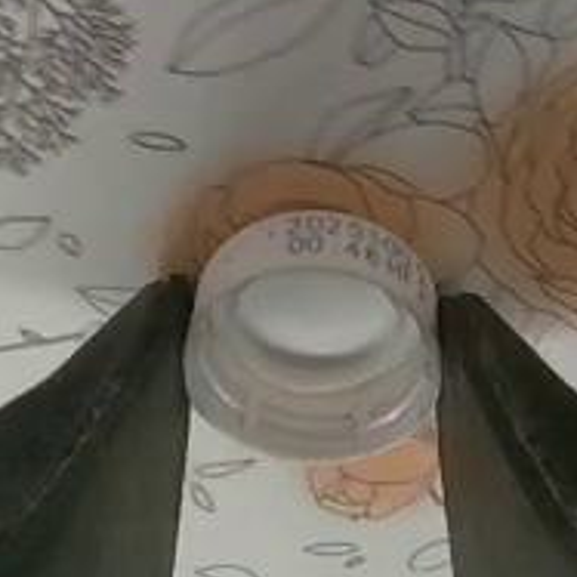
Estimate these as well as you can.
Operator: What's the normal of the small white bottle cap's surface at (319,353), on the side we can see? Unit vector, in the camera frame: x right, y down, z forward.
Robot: x=0.01, y=0.45, z=-0.89
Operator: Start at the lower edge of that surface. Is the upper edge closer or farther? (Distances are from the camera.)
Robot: Closer.
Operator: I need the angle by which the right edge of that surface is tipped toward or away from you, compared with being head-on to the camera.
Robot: 2 degrees away.
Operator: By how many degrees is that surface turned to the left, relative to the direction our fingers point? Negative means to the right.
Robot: -3
